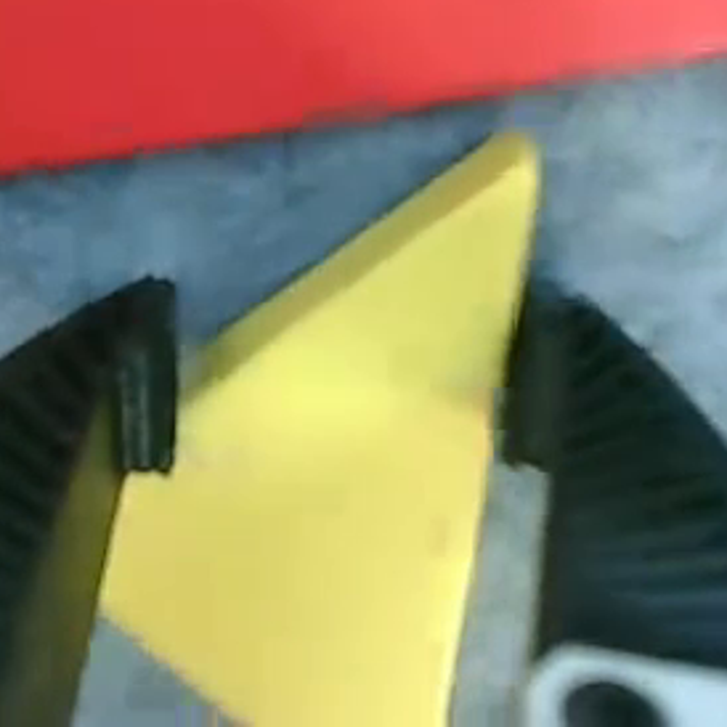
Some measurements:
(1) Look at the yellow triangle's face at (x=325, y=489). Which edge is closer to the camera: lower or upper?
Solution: The upper edge.
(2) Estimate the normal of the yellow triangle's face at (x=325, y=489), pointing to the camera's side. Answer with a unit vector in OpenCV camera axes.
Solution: [0.01, 0.58, -0.82]
